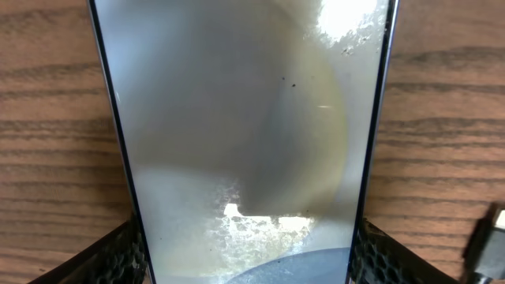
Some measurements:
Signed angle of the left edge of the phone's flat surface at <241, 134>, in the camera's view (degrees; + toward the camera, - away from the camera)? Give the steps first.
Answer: Normal (right, down, forward): [-0.02, 0.34, -0.94]
Result: -4
